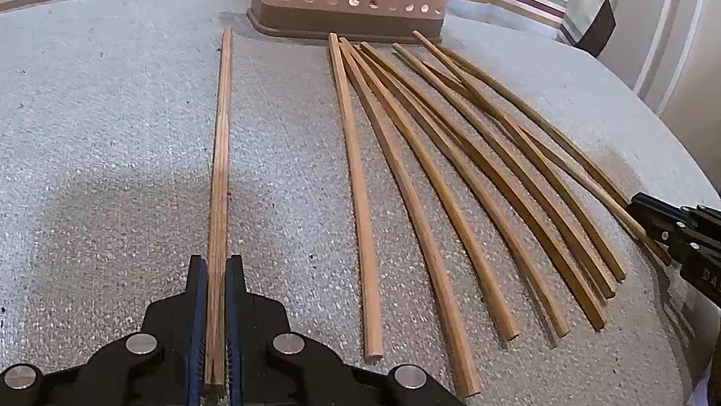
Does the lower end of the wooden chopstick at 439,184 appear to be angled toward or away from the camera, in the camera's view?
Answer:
toward
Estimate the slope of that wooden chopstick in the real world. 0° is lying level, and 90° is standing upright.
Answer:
0°
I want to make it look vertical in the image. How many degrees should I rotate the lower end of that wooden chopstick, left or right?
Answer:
turn it left by 29°
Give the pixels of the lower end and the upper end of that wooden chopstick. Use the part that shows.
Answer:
512,339 and 344,41
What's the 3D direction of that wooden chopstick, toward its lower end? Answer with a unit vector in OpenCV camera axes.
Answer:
[0.30, 0.73, -0.61]
